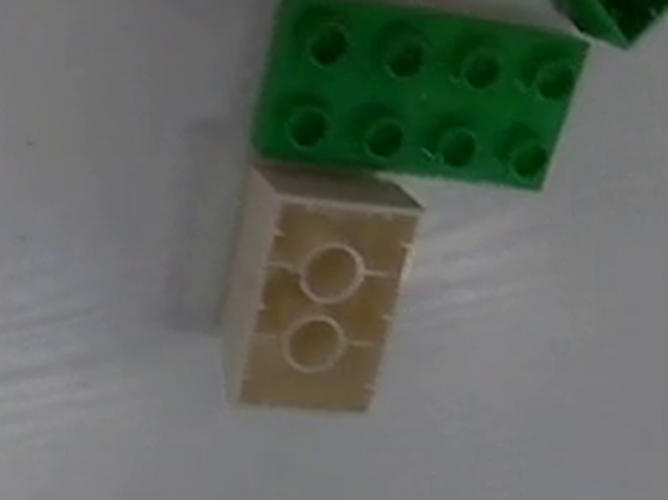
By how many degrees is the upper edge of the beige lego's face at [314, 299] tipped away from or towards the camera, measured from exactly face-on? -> towards by 25°
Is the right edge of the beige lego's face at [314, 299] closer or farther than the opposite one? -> farther
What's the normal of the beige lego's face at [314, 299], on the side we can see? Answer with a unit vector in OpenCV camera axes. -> [0.29, 0.36, -0.89]
